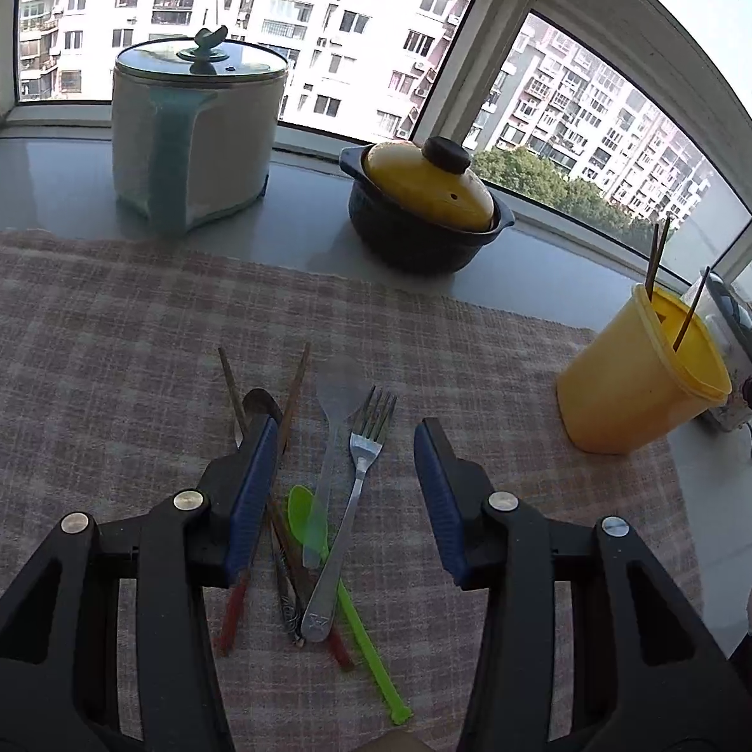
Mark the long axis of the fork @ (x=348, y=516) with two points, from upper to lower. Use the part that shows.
(x=381, y=387) and (x=311, y=641)
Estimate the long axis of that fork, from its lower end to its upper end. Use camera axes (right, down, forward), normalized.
[0.19, -0.73, 0.65]
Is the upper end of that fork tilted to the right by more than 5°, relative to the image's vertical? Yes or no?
Yes
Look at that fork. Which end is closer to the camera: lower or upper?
Lower
